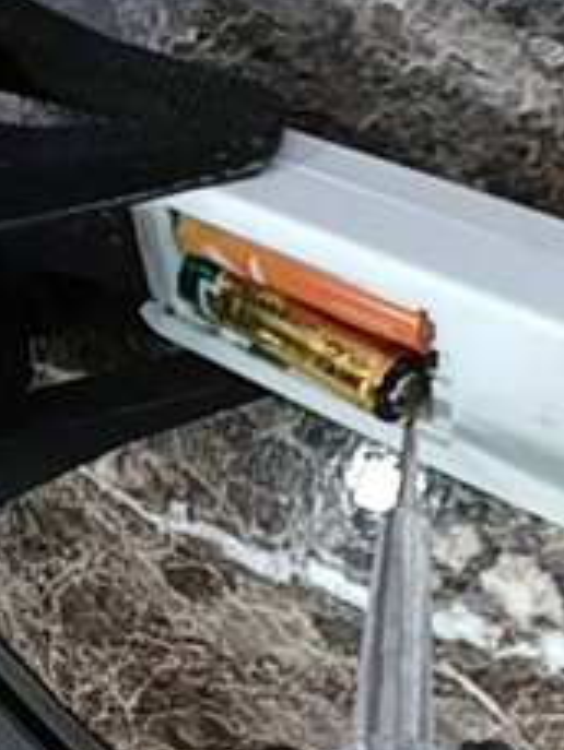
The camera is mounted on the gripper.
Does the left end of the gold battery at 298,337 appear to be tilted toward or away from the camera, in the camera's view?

Away

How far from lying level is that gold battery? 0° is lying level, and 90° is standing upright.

1°

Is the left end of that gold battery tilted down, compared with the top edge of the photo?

No

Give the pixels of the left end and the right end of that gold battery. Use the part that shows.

180,271 and 416,402

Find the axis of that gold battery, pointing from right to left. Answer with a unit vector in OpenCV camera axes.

x=-0.72, y=-0.42, z=0.55

